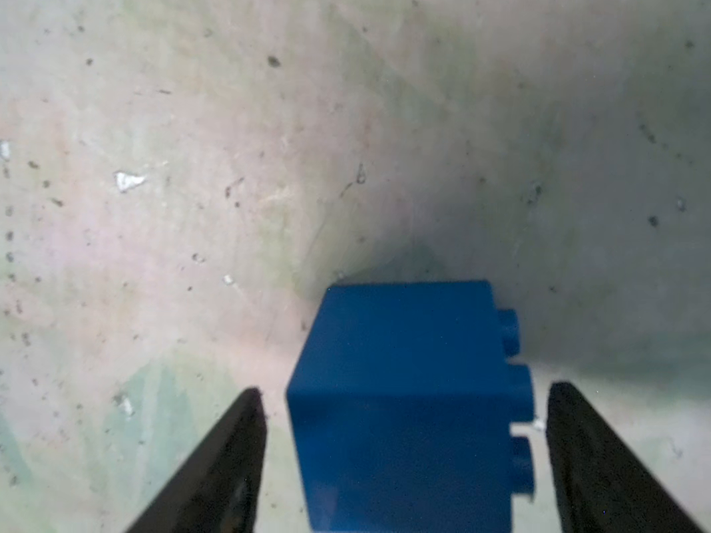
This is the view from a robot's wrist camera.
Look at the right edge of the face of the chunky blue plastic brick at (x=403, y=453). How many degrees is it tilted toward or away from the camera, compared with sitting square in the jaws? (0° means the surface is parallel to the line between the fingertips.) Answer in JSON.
{"direction": "toward", "degrees": 6}
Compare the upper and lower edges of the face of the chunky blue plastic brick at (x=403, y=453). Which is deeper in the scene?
lower
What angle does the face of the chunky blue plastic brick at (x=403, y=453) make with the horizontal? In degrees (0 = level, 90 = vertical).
6 deg
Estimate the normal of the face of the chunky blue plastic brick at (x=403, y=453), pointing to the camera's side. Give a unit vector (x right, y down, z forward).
(-0.18, 0.42, -0.89)
